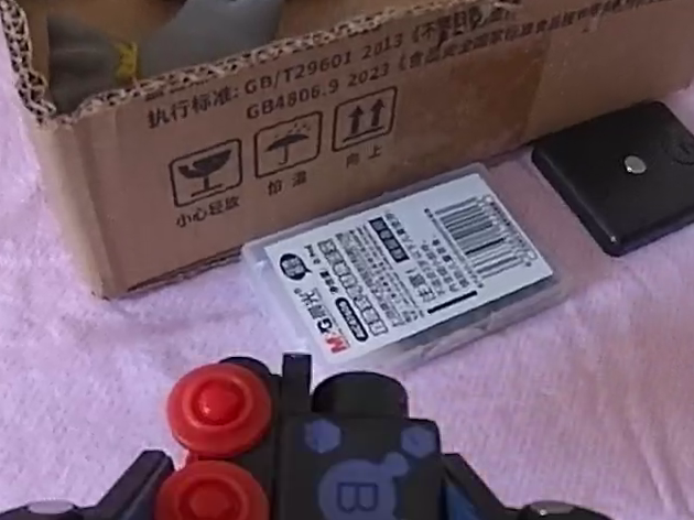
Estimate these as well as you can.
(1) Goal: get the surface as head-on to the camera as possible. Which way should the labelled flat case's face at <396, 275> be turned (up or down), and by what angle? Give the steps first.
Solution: Normal (right, down, forward): (0.08, -0.60, -0.80)
Result: turn it 36° down
